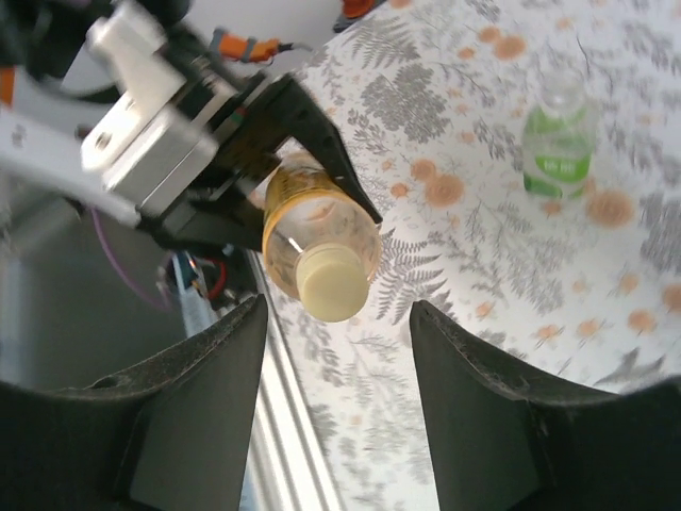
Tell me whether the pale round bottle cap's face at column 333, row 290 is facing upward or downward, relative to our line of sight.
downward

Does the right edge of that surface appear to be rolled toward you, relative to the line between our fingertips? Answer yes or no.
no

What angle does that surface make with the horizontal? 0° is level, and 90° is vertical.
53 deg

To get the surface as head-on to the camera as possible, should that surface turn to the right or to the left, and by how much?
turn it to the left by 10 deg

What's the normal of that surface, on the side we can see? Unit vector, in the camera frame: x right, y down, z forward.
[0.17, 0.32, -0.93]

